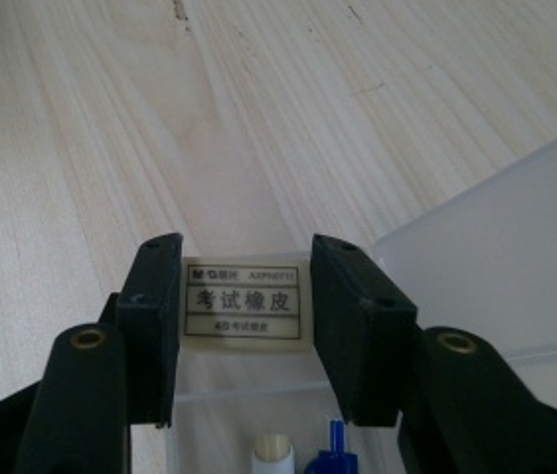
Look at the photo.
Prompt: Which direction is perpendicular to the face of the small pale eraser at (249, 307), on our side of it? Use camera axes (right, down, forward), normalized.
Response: (0.12, -0.21, -0.97)

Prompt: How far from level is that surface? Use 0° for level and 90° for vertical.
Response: 11 degrees

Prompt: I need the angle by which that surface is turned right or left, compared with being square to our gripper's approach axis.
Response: 4 degrees left

